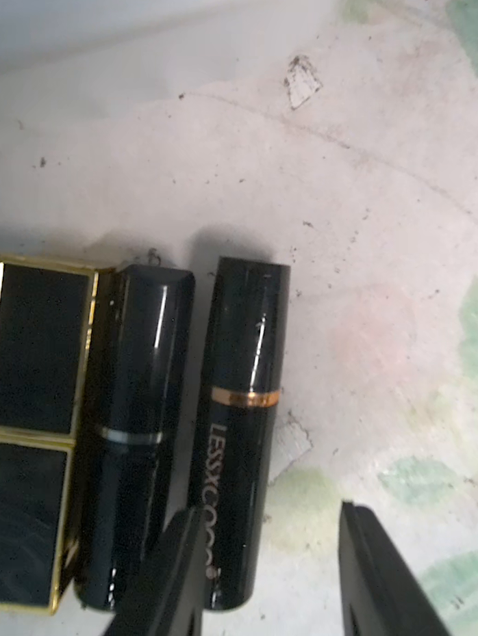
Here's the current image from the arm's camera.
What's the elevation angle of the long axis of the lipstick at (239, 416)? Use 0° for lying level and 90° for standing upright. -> 5 degrees
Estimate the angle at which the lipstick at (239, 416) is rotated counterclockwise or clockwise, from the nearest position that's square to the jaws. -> 6 degrees clockwise
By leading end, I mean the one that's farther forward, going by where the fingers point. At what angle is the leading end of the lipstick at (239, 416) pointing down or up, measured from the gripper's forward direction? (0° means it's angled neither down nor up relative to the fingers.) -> 60 degrees up
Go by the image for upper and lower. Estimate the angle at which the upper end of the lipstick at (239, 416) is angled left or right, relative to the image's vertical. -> 5 degrees right
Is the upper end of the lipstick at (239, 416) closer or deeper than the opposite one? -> closer
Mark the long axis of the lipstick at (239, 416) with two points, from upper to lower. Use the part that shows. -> (252, 259) and (224, 610)
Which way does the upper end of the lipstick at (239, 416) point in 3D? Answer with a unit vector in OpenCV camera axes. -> [0.08, -0.99, -0.09]
